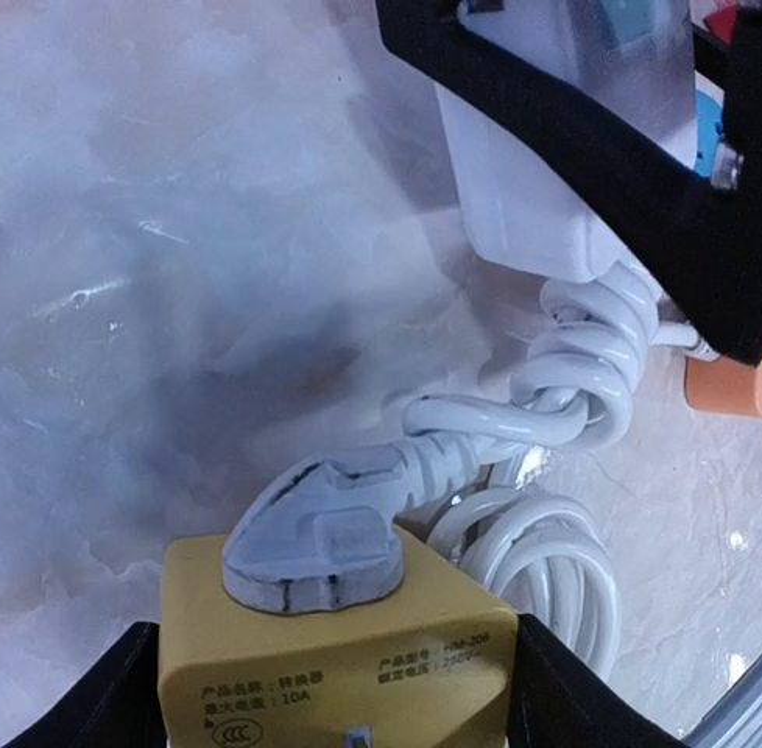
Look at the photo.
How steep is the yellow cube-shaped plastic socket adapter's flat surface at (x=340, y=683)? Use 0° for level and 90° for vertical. 7°
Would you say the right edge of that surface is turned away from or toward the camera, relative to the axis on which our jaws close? Away
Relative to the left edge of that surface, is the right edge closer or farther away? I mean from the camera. Farther away
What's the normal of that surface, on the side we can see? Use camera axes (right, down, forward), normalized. x=0.27, y=0.01, z=-0.96
